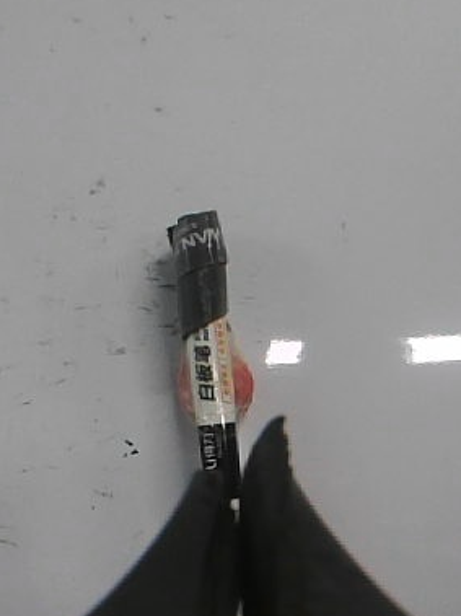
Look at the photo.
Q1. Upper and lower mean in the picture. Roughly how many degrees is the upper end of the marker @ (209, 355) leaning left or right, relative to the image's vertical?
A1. left by 6 degrees

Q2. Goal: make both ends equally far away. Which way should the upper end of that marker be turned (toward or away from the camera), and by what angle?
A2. turn it toward the camera by 5 degrees

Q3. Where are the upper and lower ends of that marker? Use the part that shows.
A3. (194, 213) and (224, 499)

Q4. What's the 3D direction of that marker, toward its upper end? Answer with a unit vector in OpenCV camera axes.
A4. [-0.10, -0.99, 0.13]

